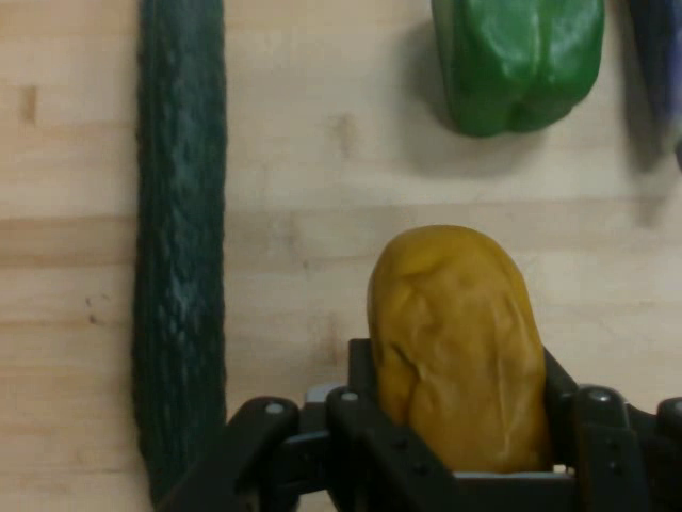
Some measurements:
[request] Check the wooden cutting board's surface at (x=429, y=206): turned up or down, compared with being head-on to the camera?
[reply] up
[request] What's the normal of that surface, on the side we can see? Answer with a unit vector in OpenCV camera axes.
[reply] [-0.04, -0.28, -0.96]
